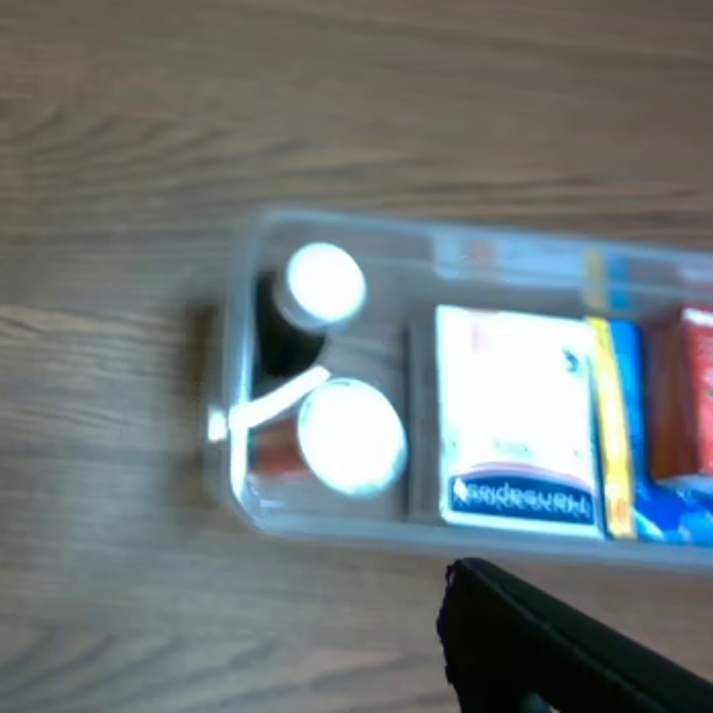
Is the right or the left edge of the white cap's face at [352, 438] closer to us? Left
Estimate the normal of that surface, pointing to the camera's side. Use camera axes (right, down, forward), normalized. (0.32, -0.17, -0.93)
